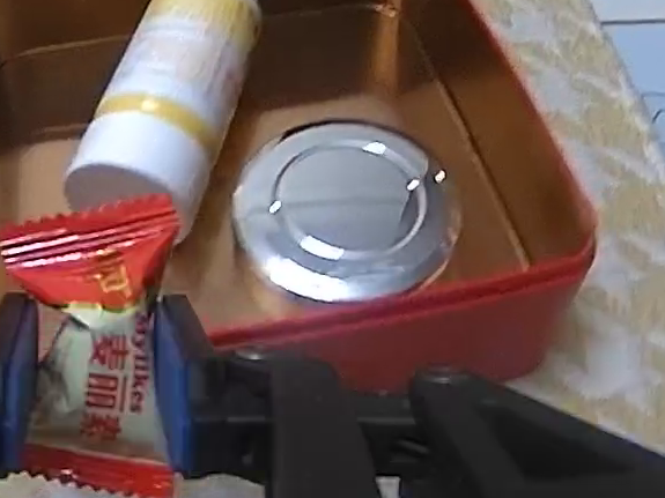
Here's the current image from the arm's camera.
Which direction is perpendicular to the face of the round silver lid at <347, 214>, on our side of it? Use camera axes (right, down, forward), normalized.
[0.03, -0.55, -0.83]
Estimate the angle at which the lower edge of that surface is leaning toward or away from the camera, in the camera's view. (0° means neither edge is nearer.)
Toward the camera by 36 degrees.
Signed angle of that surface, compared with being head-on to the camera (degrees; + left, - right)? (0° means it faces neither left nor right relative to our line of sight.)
-3
